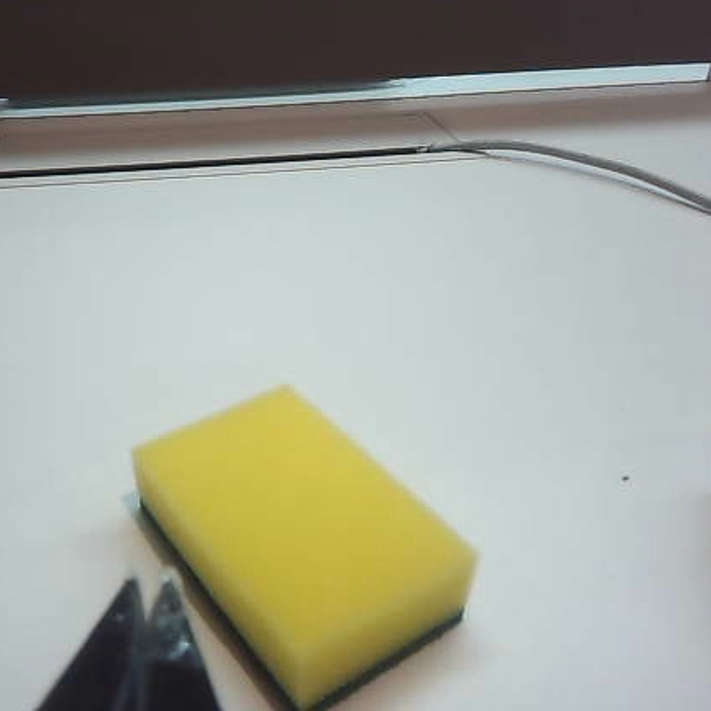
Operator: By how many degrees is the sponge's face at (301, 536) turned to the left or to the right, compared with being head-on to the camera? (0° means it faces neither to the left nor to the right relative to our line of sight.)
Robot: 4° to the right
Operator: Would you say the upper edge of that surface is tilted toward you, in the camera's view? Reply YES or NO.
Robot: NO
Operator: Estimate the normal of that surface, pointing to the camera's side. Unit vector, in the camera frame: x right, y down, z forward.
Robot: [0.09, -0.80, -0.59]
